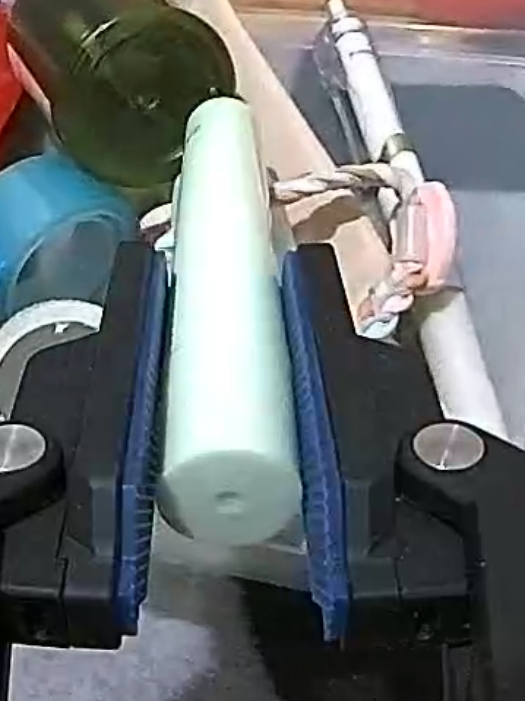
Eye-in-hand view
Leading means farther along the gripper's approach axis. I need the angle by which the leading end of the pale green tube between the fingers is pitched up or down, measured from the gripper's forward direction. 5 degrees up
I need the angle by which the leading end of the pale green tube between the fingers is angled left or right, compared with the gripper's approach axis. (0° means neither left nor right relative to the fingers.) 0 degrees
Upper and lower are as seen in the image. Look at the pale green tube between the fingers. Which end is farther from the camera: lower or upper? upper
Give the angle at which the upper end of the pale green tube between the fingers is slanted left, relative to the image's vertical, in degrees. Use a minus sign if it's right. 2
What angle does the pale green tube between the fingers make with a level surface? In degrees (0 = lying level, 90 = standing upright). 30 degrees
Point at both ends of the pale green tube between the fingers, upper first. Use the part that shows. [220, 98] and [235, 545]
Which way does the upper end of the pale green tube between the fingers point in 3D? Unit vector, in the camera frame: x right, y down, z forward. x=-0.05, y=-0.62, z=0.78
